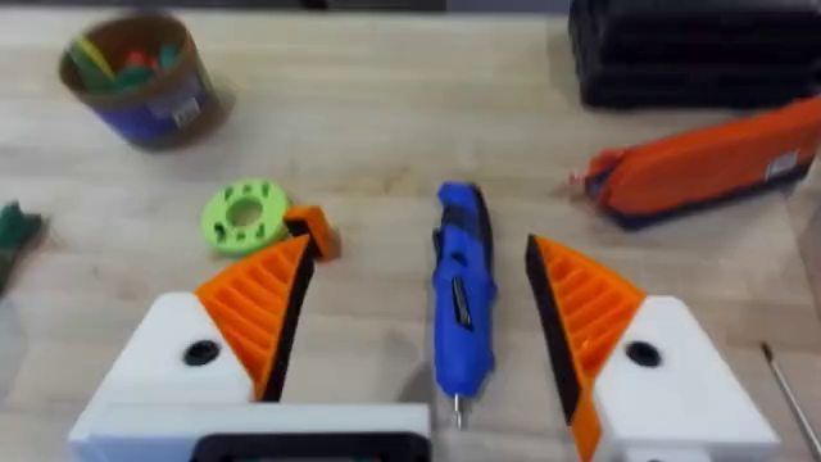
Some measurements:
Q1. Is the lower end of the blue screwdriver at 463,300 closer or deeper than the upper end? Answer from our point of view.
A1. Closer

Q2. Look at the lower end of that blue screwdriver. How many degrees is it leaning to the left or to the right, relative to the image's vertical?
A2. Left by 1 deg

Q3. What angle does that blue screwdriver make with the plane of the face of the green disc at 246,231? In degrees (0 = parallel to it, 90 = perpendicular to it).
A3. 0 deg

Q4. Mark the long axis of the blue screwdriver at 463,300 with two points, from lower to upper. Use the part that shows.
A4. 461,427 and 465,182

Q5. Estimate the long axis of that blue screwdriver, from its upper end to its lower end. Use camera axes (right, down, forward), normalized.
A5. x=-0.08, y=0.86, z=-0.50

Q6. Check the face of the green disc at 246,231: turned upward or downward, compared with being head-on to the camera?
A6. Up

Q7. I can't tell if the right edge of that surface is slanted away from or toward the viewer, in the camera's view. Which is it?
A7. Toward

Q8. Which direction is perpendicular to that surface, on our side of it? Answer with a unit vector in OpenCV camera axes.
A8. x=-0.08, y=-0.50, z=-0.86

